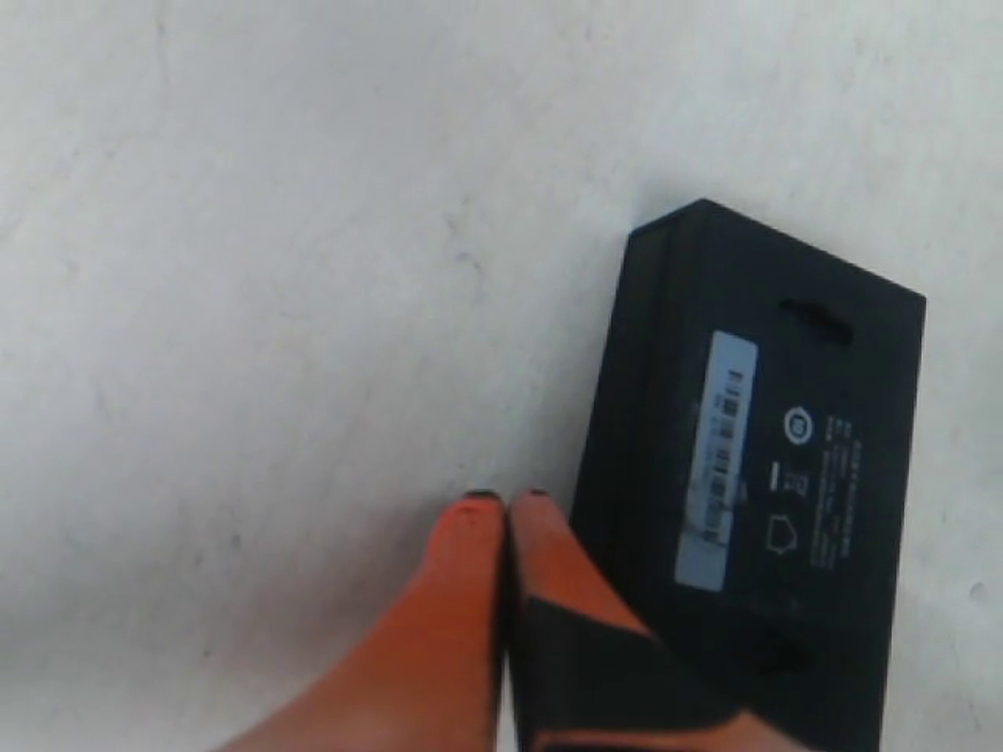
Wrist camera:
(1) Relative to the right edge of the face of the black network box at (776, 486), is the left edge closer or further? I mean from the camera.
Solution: closer
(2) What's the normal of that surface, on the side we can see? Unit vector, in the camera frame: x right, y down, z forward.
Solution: (0.40, -0.09, -0.91)
